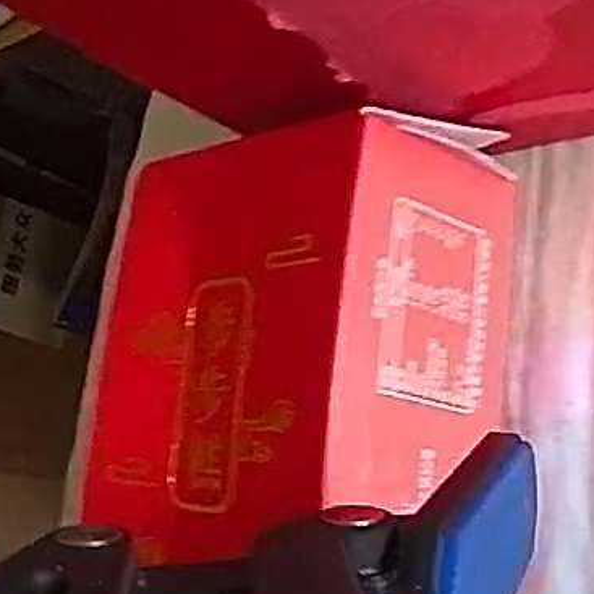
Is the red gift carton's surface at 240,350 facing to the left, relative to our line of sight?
Yep.
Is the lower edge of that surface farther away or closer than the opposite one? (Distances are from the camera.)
Closer.
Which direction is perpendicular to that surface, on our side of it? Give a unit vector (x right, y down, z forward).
x=-0.70, y=-0.23, z=-0.68
